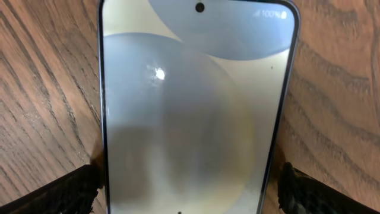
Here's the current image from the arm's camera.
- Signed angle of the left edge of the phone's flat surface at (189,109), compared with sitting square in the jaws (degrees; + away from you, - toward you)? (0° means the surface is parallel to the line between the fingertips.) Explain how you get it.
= Normal (right, down, forward): (0.02, 0.25, -0.97)
Line between the fingertips: (1.00, 0.01, 0.00)
Result: -1
